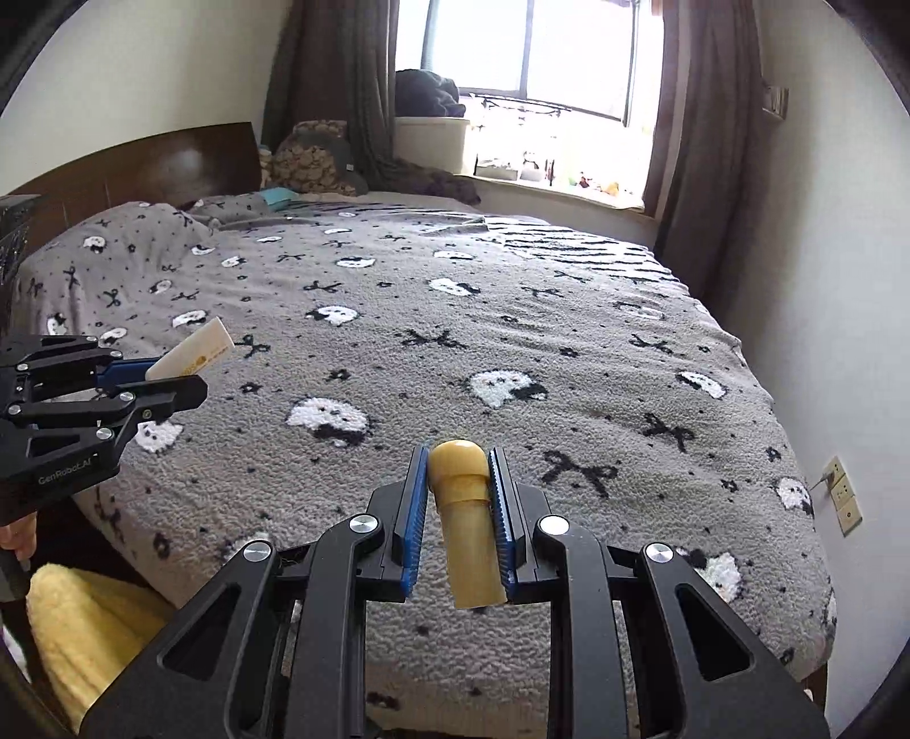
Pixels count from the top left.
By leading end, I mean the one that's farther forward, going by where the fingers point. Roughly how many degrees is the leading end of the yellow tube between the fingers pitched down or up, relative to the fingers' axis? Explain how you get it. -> Ends: upper (451, 441); lower (482, 607)
Axis, lower to upper (right, down, forward): [-0.17, -0.83, 0.53]
Fingers: [-0.01, -0.24, 0.97]
Result: up by 44°
